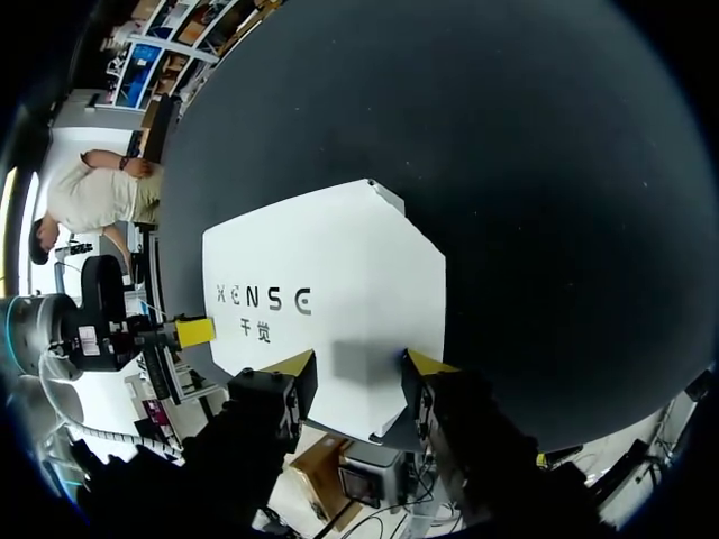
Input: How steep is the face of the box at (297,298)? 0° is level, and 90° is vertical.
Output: 1°
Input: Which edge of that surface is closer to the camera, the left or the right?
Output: right
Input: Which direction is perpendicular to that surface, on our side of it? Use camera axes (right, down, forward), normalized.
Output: x=-0.51, y=0.03, z=-0.86
